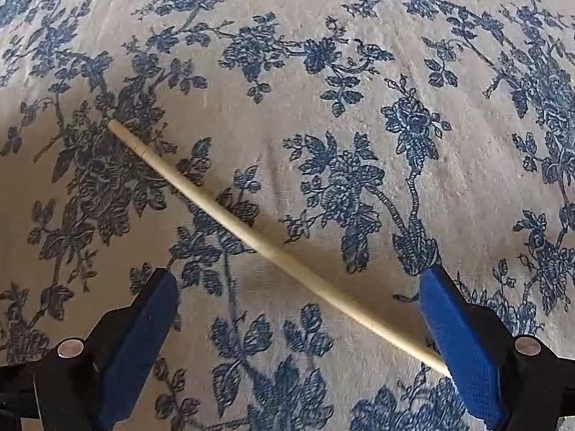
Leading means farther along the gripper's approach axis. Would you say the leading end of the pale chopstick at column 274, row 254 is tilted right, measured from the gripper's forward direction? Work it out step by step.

Ends: left column 109, row 122; right column 450, row 371
Axis, right to left (right, down, forward): [-0.80, -0.57, 0.19]
Fingers: [0.02, -0.37, 0.93]
Result: No.

